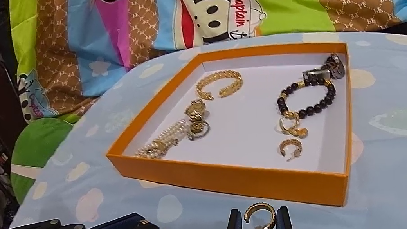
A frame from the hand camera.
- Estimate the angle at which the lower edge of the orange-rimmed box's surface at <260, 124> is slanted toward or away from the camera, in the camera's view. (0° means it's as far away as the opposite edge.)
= 51 degrees toward the camera.
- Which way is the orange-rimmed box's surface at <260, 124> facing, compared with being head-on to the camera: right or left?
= Left.
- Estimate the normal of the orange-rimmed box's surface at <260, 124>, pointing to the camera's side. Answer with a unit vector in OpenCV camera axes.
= x=-0.35, y=-0.78, z=-0.52
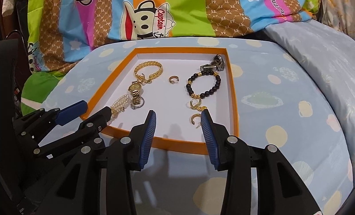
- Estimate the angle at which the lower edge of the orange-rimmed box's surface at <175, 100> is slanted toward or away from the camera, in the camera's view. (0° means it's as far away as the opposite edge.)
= 42 degrees toward the camera.
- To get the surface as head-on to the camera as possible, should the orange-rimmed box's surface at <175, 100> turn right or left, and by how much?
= Turn it 9 degrees right.
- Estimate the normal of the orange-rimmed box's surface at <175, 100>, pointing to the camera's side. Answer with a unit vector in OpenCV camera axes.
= x=-0.11, y=-0.63, z=-0.77
